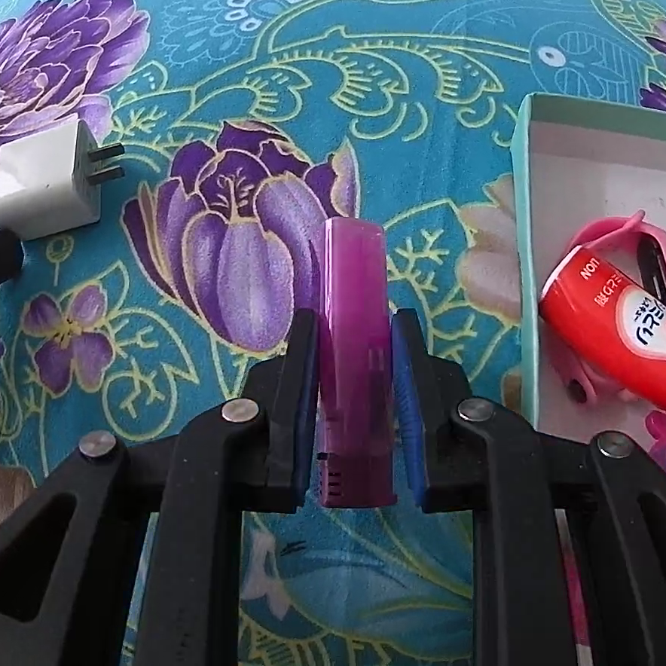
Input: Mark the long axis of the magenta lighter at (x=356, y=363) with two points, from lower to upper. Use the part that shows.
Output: (x=359, y=507) and (x=352, y=217)
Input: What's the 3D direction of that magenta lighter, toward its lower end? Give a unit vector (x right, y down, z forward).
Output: x=0.00, y=0.95, z=-0.32
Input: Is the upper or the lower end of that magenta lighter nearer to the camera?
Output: lower
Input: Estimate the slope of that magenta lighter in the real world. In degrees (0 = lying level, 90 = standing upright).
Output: 1 degree
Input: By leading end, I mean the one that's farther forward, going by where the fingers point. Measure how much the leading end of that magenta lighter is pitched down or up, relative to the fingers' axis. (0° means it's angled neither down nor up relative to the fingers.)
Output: up by 41 degrees
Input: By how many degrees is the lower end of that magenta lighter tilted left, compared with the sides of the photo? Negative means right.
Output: -1
